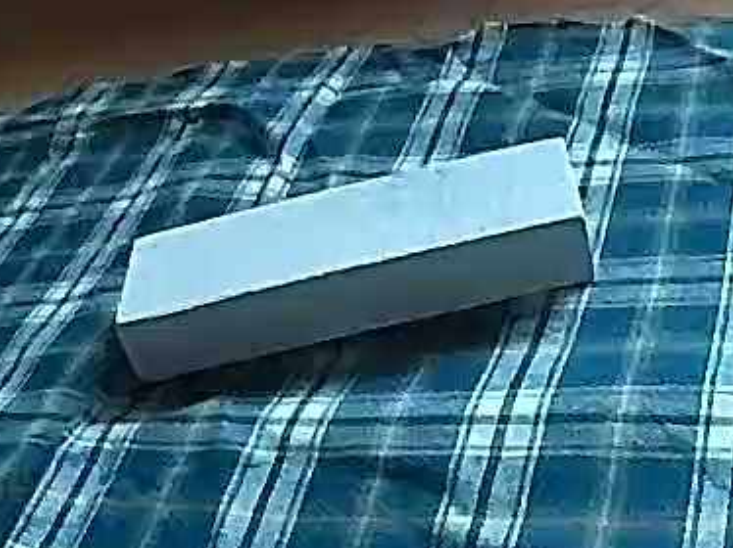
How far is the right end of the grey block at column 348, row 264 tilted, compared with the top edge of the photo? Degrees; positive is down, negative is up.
-14
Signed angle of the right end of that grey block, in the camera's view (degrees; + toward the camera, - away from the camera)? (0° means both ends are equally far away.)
9
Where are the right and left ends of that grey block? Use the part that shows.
column 586, row 207 and column 112, row 326
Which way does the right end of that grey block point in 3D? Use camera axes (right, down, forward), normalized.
(0.96, -0.23, -0.14)
